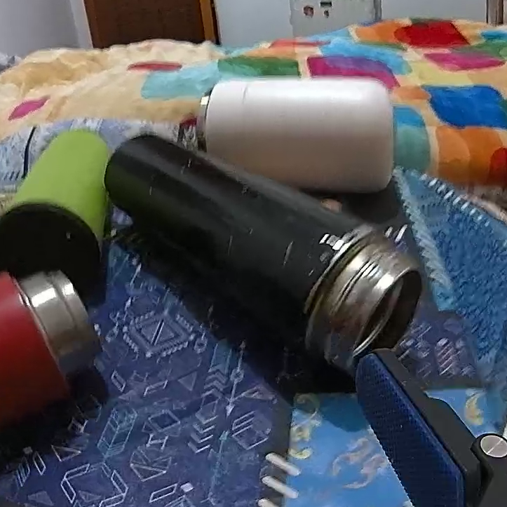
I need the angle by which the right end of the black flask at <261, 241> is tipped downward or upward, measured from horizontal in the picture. 31° downward
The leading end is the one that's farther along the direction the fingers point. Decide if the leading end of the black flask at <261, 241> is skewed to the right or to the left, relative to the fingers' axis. to the left
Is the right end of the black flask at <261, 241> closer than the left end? yes
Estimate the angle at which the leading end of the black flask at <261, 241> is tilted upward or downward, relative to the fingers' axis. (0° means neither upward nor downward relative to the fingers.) 12° upward
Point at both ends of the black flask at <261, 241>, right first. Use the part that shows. <407, 330> and <112, 155>
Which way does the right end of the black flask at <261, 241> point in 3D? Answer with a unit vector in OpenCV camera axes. (0.66, 0.42, -0.63)
